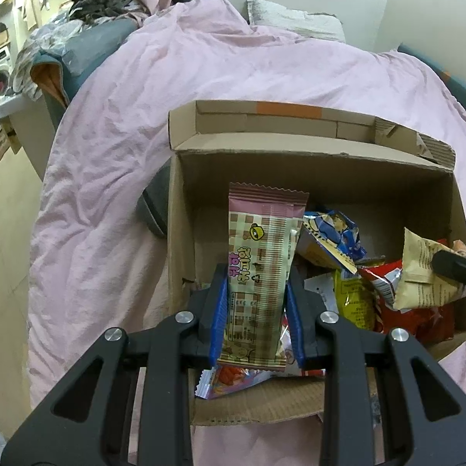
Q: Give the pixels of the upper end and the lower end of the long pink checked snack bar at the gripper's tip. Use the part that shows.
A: (270, 186) and (246, 368)
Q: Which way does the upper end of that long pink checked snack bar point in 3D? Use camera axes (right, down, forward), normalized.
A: [0.12, -0.99, -0.06]
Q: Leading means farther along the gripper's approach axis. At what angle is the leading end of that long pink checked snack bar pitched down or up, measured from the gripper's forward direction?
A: Up by 73°
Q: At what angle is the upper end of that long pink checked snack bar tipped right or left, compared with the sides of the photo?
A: Right by 7°
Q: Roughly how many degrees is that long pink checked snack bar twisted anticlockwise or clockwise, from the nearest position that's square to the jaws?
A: Clockwise by 7°
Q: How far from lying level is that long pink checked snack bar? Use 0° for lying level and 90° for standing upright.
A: 33°
